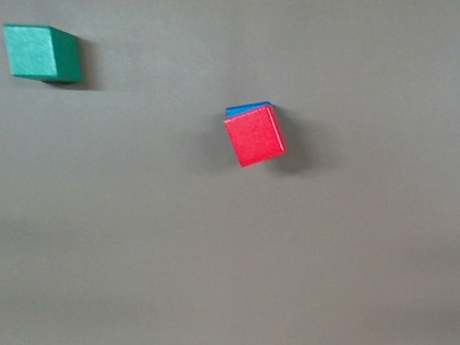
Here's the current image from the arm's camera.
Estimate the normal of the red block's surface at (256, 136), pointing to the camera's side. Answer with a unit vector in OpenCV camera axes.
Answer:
x=-0.16, y=0.20, z=-0.97
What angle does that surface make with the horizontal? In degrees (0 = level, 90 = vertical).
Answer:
6°
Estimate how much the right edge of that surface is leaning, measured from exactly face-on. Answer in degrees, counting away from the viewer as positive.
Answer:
-6
